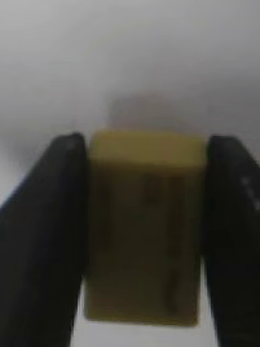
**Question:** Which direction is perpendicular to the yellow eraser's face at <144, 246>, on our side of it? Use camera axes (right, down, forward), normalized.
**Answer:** x=-0.04, y=0.47, z=-0.88

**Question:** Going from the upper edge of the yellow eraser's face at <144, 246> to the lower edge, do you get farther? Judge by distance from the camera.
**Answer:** yep

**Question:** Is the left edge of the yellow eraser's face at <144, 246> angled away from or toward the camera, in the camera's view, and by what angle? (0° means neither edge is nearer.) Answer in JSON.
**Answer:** {"direction": "away", "degrees": 1}

